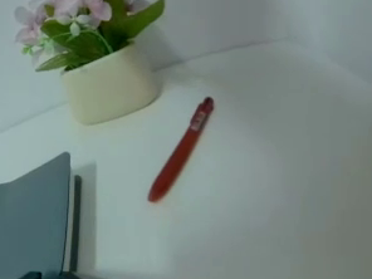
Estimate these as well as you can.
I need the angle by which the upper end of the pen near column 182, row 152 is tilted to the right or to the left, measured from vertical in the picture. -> right by 29 deg
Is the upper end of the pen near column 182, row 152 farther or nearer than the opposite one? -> farther
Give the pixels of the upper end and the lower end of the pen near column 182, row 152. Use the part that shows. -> column 210, row 97 and column 151, row 202
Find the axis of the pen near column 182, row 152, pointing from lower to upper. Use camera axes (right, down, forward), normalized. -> x=0.33, y=-0.60, z=0.73
